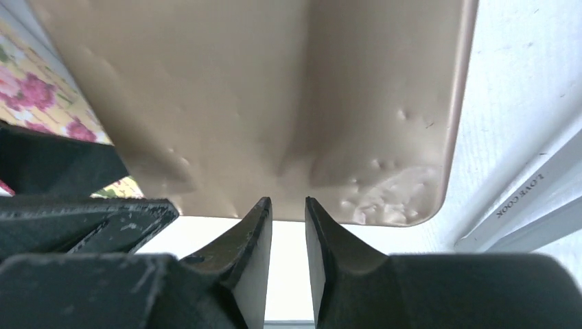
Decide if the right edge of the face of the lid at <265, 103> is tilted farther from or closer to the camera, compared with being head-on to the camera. closer to the camera
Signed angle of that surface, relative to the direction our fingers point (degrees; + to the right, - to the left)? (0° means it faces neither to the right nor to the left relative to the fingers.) -15
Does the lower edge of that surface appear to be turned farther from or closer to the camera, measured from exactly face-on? farther from the camera
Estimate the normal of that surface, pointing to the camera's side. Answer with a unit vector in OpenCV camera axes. x=-0.25, y=0.55, z=-0.80
